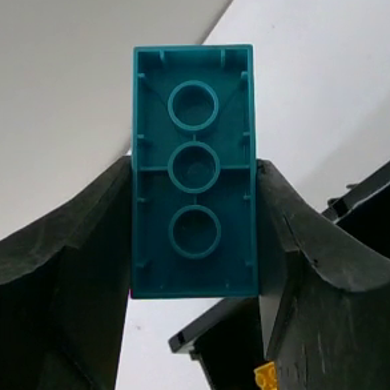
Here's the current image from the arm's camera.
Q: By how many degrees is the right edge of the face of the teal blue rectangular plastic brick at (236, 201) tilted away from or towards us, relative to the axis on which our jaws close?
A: 2 degrees away from us
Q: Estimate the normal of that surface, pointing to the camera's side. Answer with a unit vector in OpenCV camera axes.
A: (-0.01, -0.09, -1.00)
